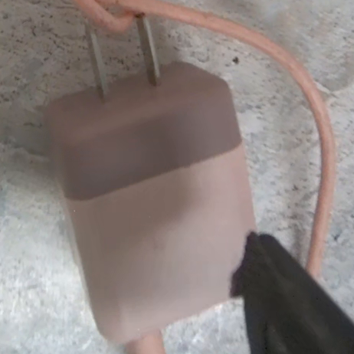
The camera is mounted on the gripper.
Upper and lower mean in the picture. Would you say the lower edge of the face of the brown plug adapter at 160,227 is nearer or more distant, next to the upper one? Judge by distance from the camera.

more distant

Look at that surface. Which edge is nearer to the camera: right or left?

left

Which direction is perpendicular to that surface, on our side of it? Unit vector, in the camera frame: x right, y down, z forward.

[0.38, 0.36, -0.85]

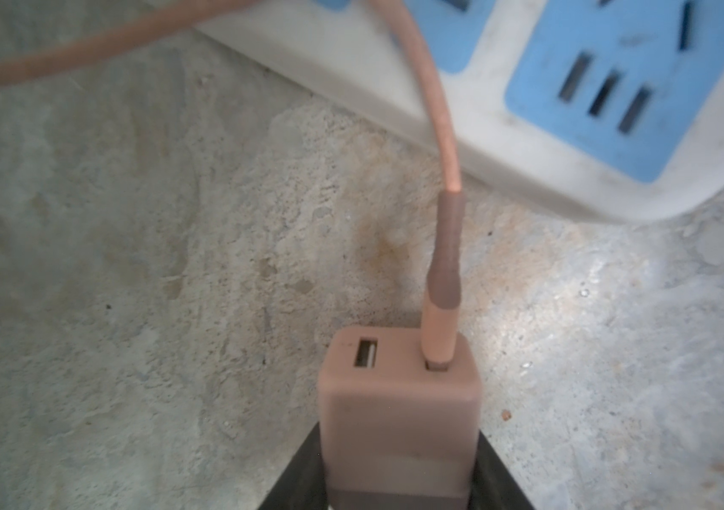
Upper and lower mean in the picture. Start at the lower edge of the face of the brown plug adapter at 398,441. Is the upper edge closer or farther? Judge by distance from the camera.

closer

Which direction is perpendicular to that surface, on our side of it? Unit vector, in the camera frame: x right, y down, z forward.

[-0.14, 0.22, -0.96]

